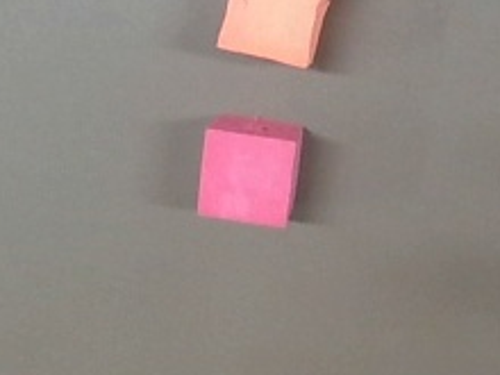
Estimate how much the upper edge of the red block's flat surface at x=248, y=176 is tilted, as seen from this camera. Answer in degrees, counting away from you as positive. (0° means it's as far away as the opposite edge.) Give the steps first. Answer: Normal (right, down, forward): (-0.15, 0.22, -0.96)
Result: -12
